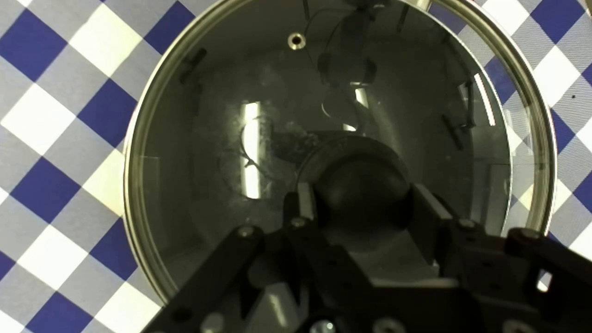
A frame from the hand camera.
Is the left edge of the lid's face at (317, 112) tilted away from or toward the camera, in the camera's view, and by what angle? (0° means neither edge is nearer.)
5° toward
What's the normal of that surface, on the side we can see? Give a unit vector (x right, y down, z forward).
(0.02, 0.10, -1.00)
